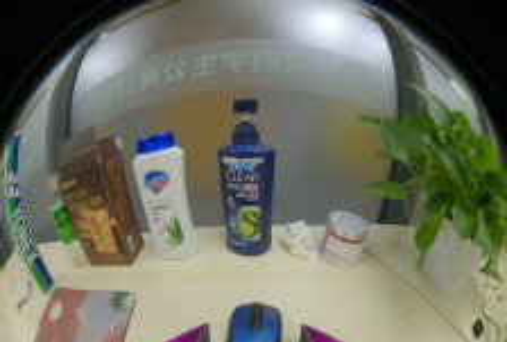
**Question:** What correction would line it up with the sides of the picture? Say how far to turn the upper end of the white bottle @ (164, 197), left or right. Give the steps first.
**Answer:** Ends: upper (153, 135); lower (181, 259)
Result: Turn it right by 12 degrees

